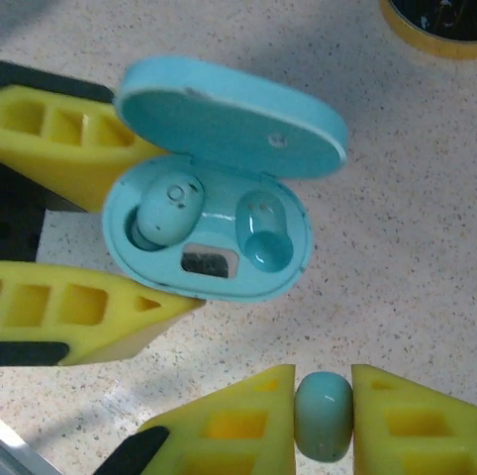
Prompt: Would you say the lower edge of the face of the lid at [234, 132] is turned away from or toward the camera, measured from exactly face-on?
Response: away

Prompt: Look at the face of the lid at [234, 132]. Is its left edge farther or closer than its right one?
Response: farther

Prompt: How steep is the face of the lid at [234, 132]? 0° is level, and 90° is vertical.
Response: 89°

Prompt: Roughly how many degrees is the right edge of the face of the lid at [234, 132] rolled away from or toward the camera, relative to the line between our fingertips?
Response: toward by 8°

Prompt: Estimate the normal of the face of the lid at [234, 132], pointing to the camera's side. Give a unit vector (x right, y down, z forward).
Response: [-0.17, 0.97, -0.19]

